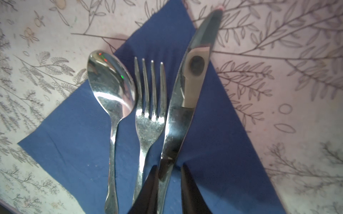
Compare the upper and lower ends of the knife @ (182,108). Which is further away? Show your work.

Ends: upper (211,5); lower (153,211)
Axis, lower to upper (right, down, forward): [0.24, -0.91, -0.34]
Result: lower

